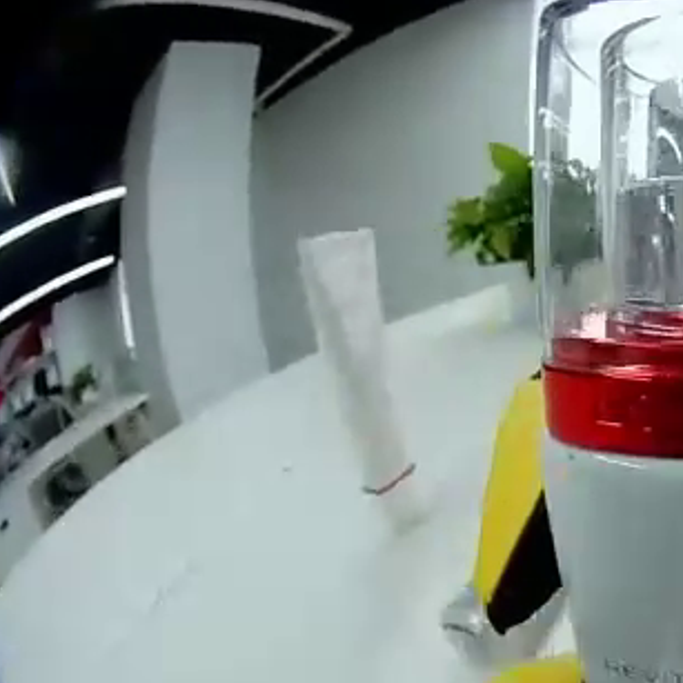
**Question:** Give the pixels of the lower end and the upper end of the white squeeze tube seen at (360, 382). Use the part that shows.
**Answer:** (408, 527) and (333, 231)

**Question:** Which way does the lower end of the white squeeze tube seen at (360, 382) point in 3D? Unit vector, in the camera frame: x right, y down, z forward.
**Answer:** x=0.26, y=0.96, z=0.08

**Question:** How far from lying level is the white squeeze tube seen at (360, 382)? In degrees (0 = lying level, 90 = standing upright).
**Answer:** 87°

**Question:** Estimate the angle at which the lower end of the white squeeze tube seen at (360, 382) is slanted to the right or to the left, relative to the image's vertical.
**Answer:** 14° right

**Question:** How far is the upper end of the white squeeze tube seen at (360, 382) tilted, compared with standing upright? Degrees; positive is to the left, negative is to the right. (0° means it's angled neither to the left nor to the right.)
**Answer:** 1

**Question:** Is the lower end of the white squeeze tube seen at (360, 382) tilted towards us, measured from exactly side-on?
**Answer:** no

